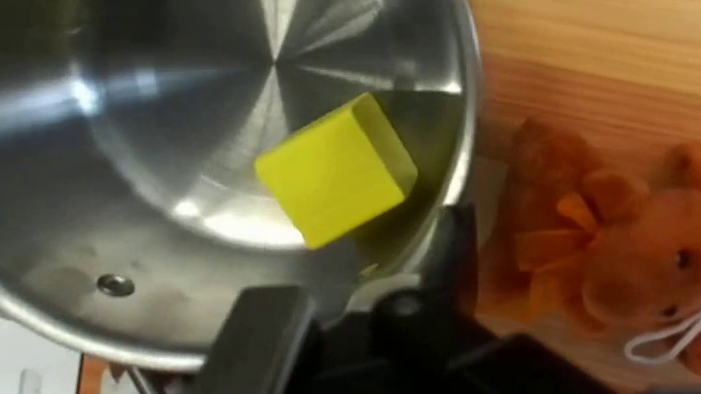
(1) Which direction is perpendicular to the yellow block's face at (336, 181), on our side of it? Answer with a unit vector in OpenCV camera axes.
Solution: (-0.38, 0.01, -0.93)
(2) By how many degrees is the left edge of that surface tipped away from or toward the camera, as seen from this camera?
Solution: Away by 23°.
